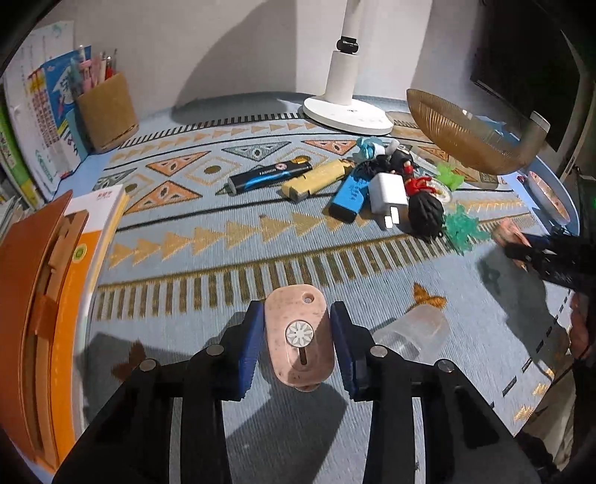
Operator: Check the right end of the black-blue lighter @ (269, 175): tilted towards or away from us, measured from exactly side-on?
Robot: away from us
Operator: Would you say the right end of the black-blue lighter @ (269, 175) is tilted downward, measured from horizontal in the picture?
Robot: no
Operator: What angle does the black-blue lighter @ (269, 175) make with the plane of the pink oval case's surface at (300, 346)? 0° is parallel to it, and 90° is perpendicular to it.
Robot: 14°
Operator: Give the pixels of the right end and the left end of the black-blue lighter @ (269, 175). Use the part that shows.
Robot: (311, 163) and (229, 188)
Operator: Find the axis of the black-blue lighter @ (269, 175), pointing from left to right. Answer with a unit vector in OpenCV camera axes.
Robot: x=0.85, y=-0.37, z=0.36
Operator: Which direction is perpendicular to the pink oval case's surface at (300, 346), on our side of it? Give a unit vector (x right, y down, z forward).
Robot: x=-0.05, y=-0.36, z=-0.93
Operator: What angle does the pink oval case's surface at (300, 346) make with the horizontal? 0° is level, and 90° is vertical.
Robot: 18°
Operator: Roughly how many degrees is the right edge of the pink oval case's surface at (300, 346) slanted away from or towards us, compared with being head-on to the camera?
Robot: 2° towards us
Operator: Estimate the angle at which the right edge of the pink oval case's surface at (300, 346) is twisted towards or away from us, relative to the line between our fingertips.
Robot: 4° towards us
